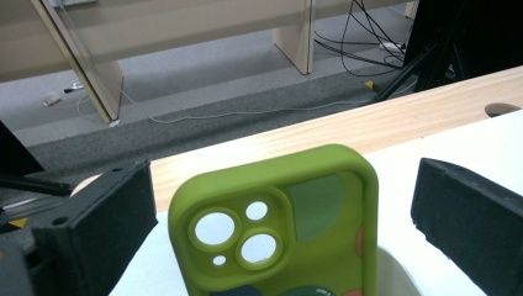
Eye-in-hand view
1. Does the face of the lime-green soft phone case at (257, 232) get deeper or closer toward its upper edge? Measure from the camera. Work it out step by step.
Normal (right, down, forward): [0.26, 0.33, -0.91]
Result: closer
